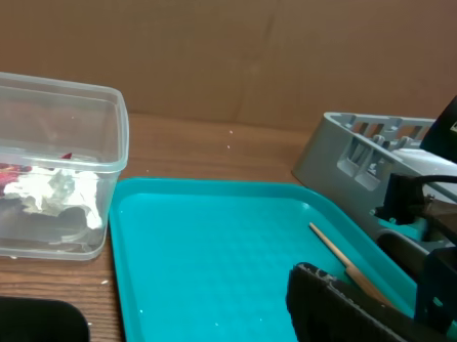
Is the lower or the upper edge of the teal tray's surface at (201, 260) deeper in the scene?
Upper.
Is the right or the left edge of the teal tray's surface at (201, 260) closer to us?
Left.
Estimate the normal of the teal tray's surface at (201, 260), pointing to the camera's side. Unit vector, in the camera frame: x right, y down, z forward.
x=0.30, y=-0.83, z=-0.47
